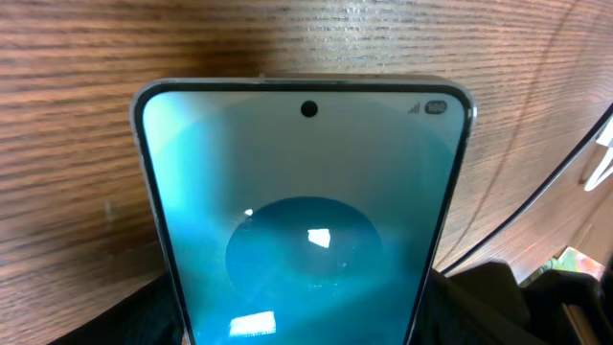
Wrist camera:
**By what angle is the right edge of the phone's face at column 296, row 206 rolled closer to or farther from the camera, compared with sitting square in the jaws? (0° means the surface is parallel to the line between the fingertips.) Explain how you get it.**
Normal (right, down, forward): [0.11, 0.45, -0.88]
Line between the fingertips: [1.00, 0.01, 0.00]
Result: 6° farther from the camera

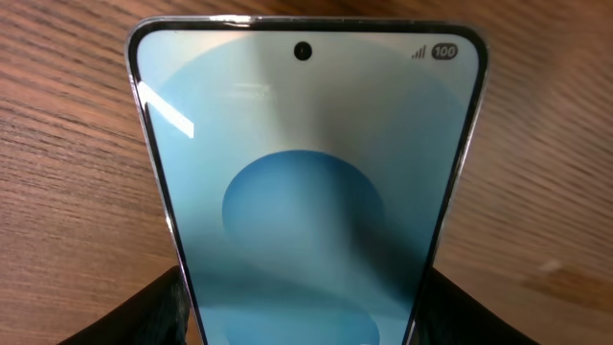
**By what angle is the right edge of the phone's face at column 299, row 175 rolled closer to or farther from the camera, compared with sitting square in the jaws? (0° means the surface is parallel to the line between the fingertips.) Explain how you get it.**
Normal (right, down, forward): [-0.02, 0.40, -0.92]
Line between the fingertips: [1.00, 0.01, 0.00]
Result: 1° closer to the camera

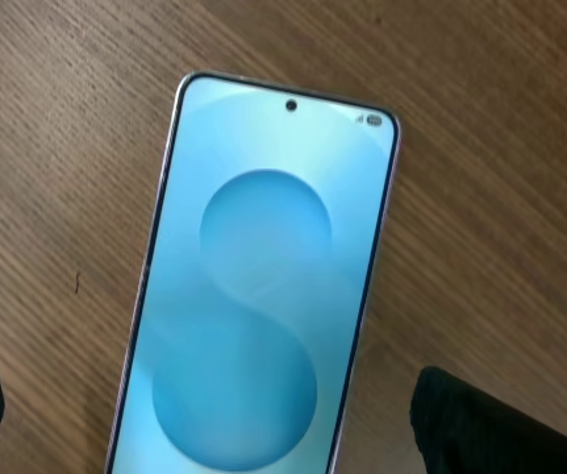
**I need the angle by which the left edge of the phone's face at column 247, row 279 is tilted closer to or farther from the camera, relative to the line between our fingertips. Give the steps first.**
Normal (right, down, forward): [0.19, 0.00, -0.98]
Line between the fingertips: [0.99, 0.01, 0.16]
Result: 2° closer to the camera

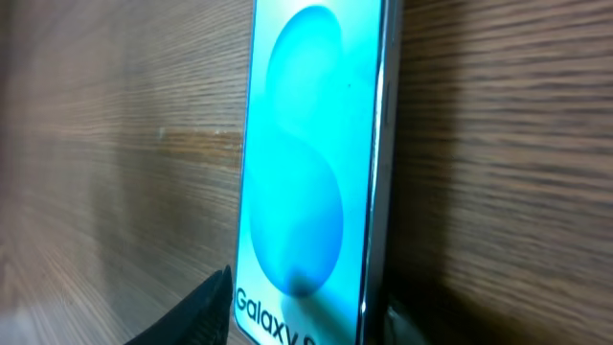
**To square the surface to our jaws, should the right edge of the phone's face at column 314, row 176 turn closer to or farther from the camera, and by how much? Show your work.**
Normal (right, down, forward): [-0.72, -0.03, -0.70]
Line between the fingertips: [1.00, 0.01, 0.00]
Result: Turn it 46° farther from the camera

